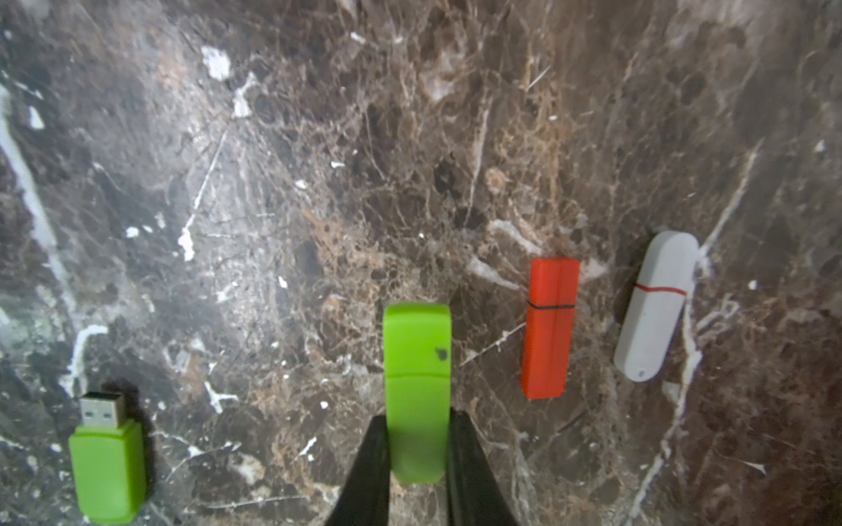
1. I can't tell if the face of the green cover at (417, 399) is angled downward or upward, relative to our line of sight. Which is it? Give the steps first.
Normal (right, down, forward): [0.04, 0.31, -0.95]
Result: Downward.
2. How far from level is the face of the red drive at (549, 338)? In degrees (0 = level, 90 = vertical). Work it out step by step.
Normal (right, down, forward): [0.06, 0.24, -0.97]
Up: [0.10, 0.26, -0.96]
Result: 2°.
